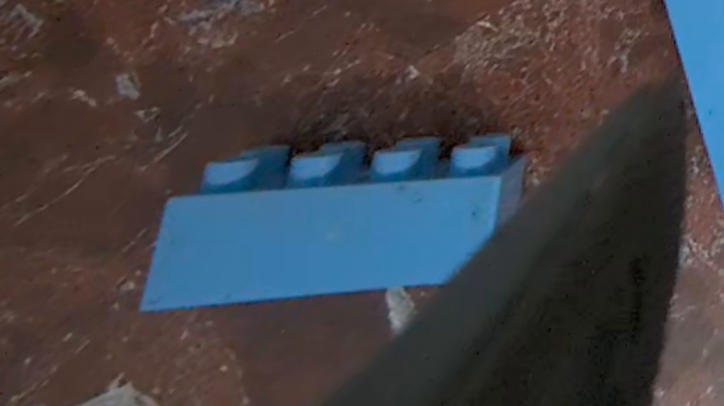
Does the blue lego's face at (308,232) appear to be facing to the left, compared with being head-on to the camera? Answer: Yes
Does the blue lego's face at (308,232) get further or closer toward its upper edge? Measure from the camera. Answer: Closer
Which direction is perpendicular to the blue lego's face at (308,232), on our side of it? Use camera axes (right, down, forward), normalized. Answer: (-0.27, 0.13, -0.96)
